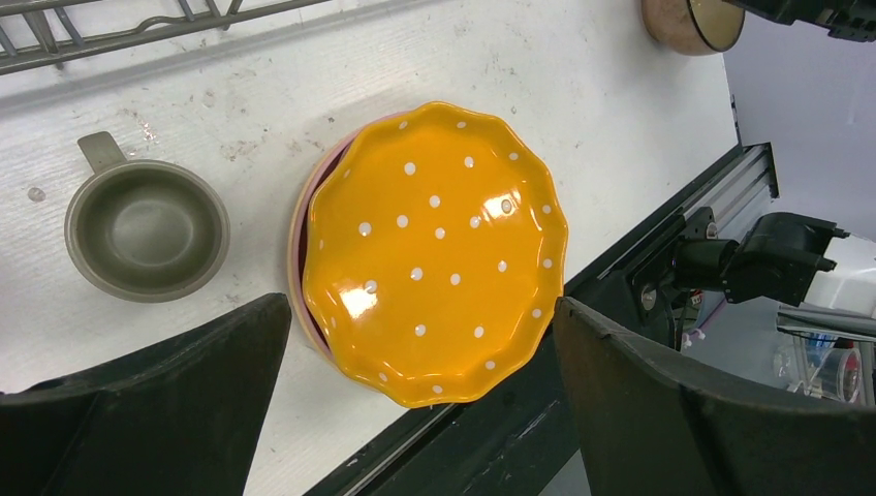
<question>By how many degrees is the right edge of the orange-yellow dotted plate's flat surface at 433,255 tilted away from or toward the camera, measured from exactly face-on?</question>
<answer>Away by 29 deg</answer>
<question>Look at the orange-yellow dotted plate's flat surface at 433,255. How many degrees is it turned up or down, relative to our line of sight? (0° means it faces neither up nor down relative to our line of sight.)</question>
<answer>Down by 4 deg</answer>
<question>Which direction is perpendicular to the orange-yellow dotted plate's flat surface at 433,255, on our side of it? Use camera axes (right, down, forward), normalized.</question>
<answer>x=0.49, y=0.05, z=-0.87</answer>
